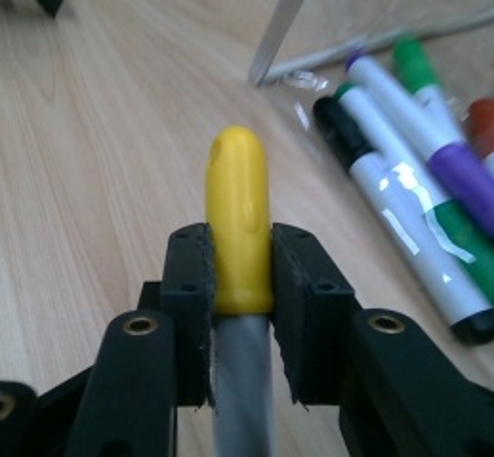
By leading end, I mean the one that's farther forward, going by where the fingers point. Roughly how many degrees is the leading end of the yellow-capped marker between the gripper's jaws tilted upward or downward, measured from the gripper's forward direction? 54° up
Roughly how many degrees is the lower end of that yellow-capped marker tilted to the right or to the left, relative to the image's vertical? 3° right
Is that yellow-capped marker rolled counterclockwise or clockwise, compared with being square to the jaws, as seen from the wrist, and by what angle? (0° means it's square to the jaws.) 2° CCW
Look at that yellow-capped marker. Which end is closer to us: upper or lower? lower
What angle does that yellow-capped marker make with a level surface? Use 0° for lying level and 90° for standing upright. 16°
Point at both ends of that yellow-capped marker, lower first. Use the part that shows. <245, 313> and <234, 126>
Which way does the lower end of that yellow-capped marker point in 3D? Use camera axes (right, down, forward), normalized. [0.06, 0.95, -0.32]
